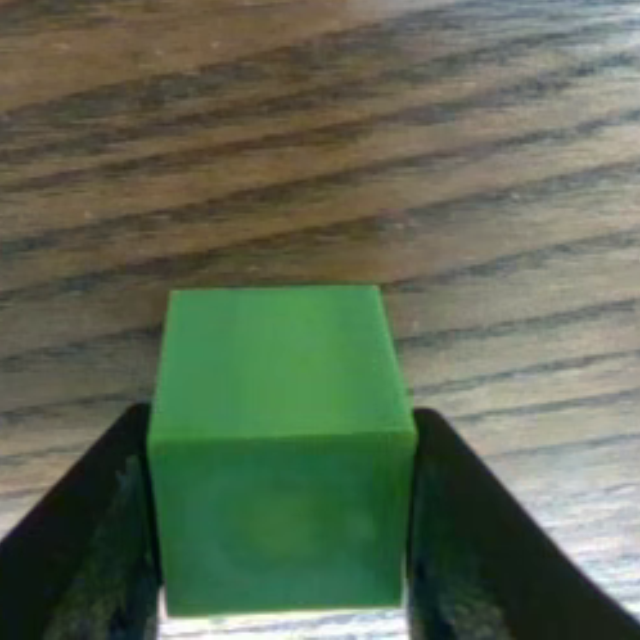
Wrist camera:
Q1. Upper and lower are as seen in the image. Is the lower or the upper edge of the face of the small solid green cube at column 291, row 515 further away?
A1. the lower edge

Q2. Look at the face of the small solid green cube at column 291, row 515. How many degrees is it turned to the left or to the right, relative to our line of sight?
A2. 2 degrees to the right

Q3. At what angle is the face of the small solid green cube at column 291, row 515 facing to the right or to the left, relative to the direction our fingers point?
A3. 2 degrees to the right

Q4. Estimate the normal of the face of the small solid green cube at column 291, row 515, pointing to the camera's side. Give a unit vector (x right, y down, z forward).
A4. x=0.05, y=0.49, z=-0.87

